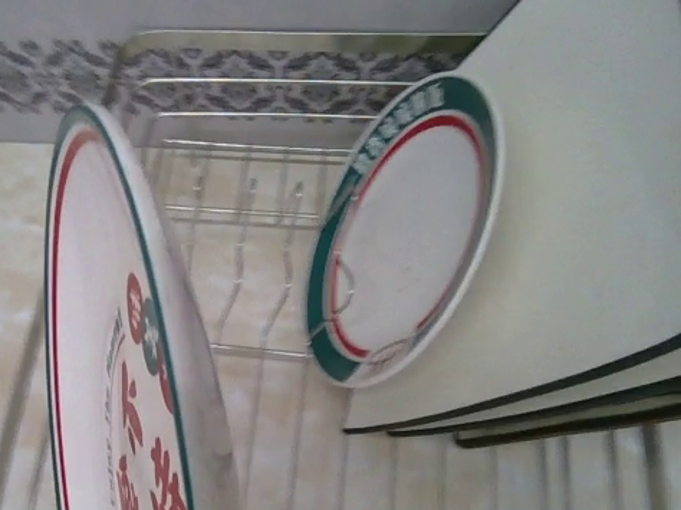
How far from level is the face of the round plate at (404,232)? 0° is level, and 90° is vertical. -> 61°.
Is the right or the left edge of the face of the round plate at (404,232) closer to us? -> Right.
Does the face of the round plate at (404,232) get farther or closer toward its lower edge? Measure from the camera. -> Closer.
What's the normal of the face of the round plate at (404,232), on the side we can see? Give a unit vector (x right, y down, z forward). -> (-0.84, -0.27, -0.48)
